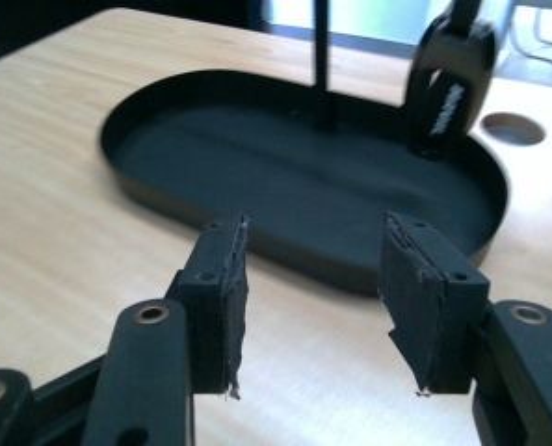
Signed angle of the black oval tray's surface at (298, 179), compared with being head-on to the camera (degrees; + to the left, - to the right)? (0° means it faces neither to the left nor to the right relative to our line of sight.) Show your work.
Normal (right, down, forward): [-0.07, -0.67, -0.74]
Result: 2
